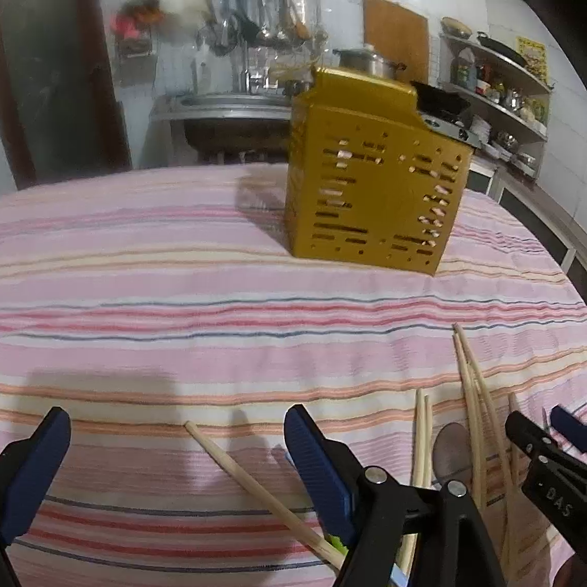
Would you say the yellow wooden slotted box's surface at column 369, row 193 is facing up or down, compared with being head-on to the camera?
Down
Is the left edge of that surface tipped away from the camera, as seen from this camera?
No
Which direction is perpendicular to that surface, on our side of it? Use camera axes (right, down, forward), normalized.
x=0.09, y=0.65, z=-0.76
